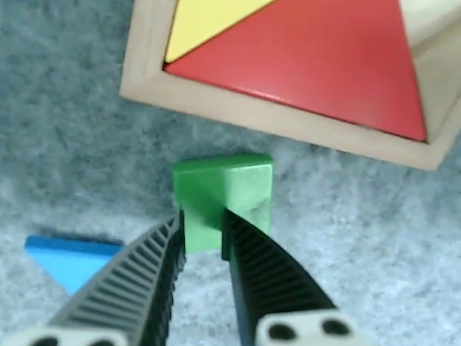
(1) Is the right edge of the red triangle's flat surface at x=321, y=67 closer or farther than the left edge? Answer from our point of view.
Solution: farther
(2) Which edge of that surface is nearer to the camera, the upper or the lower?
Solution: the upper edge
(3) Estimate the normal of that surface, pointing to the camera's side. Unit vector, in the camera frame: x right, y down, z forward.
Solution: x=0.30, y=0.43, z=-0.85
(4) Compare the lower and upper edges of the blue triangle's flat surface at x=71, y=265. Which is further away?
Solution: the lower edge
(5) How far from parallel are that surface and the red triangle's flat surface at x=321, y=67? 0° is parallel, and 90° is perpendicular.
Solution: 3°
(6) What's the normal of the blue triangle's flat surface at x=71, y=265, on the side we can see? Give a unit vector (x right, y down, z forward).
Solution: x=0.25, y=0.45, z=-0.86
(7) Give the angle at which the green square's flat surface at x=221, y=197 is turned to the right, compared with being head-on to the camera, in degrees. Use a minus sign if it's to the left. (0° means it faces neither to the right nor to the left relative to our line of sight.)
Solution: 16
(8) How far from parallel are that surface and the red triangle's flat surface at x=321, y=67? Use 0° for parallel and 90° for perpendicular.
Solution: 3°
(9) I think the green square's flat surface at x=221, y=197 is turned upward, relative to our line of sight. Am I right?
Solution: nope
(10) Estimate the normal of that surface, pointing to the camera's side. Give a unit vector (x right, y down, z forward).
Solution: x=0.25, y=0.46, z=-0.85
